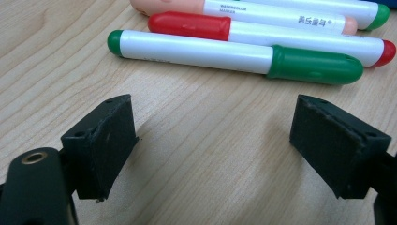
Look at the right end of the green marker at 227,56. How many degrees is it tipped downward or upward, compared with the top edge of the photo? 7° downward
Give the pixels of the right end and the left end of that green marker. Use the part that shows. 361,74 and 108,41
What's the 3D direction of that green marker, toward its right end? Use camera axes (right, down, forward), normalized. x=0.99, y=0.15, z=-0.08
